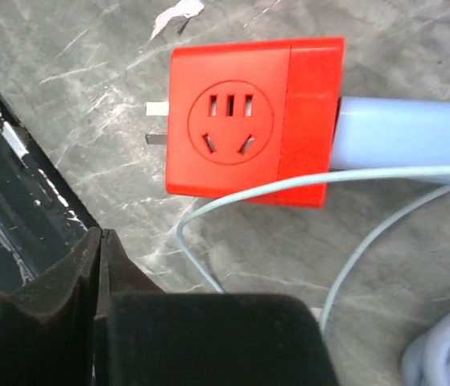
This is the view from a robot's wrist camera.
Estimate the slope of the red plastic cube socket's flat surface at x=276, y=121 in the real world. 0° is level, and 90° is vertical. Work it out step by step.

Normal (right, down, forward): x=-0.10, y=0.18, z=-0.98
Up: x=-0.16, y=0.15, z=-0.98
Result: 4 degrees.

